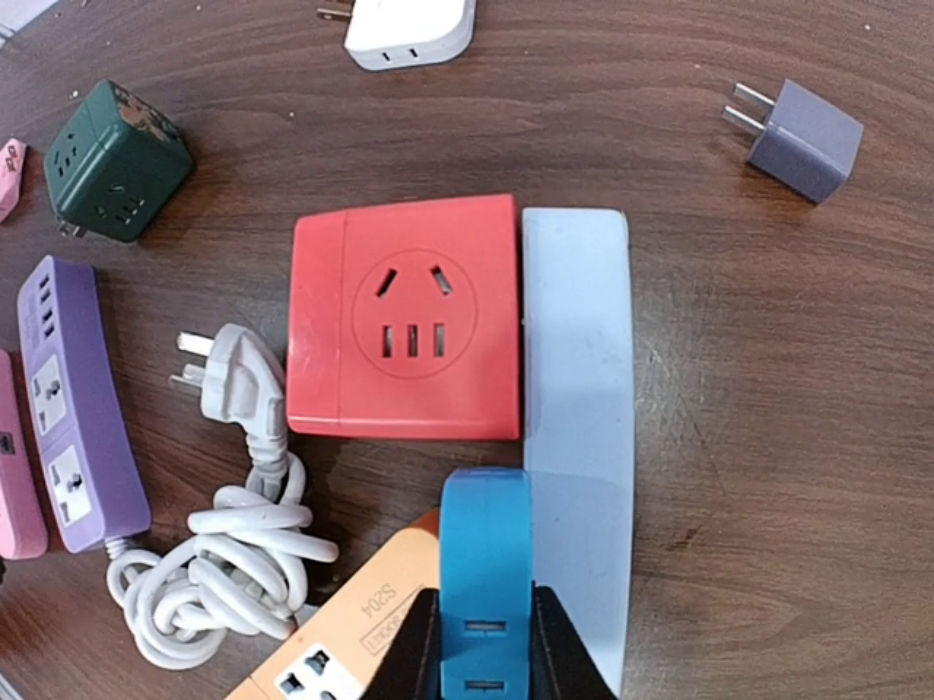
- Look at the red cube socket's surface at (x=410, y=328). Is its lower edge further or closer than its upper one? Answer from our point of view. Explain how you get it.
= Normal (right, down, forward): [-0.19, -0.11, -0.97]
Result: Closer.
